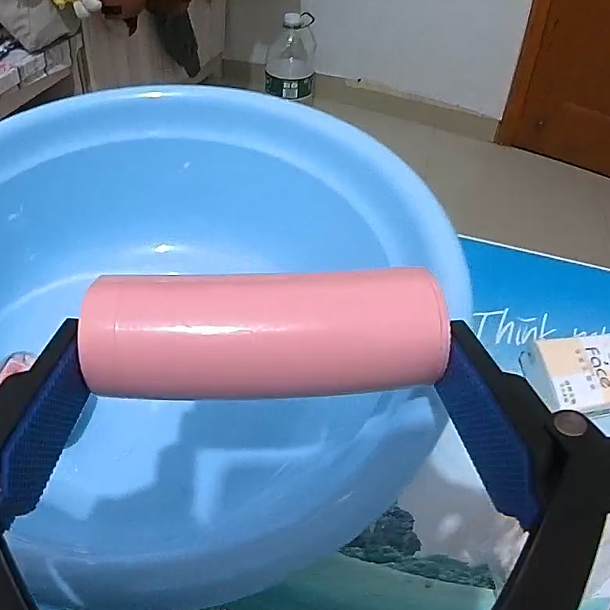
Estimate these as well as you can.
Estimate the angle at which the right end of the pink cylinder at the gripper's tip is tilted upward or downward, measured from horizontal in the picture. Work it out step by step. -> Ends: right <449, 323>; left <78, 339>
Result: up by 2 degrees
